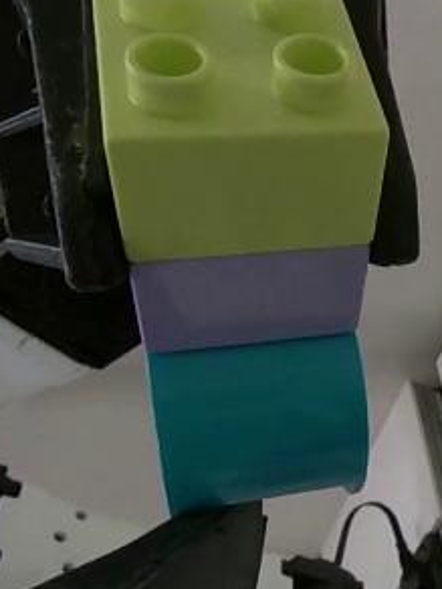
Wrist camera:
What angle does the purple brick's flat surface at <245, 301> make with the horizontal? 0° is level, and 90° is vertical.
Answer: 78 degrees.
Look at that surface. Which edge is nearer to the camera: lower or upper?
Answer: The upper edge.
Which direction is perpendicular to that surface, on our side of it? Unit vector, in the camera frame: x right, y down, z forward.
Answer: [0.09, 0.73, -0.68]
